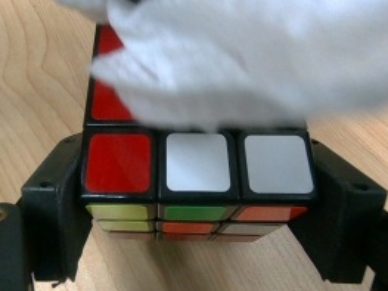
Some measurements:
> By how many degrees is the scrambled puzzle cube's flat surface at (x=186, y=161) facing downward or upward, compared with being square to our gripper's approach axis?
41 deg up
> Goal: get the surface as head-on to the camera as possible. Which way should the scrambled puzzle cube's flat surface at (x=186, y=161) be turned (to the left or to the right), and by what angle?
turn it 5 deg left
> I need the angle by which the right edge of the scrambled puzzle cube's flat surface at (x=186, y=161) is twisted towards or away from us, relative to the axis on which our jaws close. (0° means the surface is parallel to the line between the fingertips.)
1 deg towards
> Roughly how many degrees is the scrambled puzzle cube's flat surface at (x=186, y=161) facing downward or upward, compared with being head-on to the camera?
19 deg up
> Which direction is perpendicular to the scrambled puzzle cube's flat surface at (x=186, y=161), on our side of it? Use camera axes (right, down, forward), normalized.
(0.10, -0.38, -0.92)
